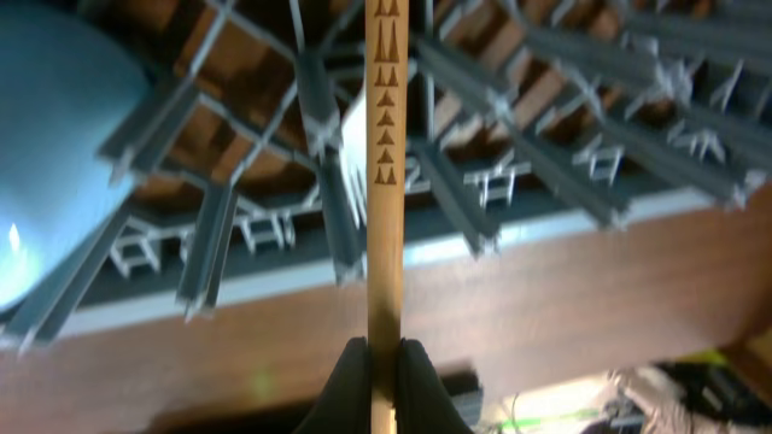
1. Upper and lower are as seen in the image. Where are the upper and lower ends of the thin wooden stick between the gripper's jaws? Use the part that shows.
388,0 and 383,433
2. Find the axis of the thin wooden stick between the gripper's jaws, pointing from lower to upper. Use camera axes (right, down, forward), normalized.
x=0.01, y=-0.97, z=-0.25
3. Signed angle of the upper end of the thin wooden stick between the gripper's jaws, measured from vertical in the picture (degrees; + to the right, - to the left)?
1
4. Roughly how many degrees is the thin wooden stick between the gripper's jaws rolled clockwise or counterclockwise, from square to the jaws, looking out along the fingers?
0°
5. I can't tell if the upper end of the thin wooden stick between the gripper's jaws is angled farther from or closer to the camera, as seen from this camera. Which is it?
Closer to the camera
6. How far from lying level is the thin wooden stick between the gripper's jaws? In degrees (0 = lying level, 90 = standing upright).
20°
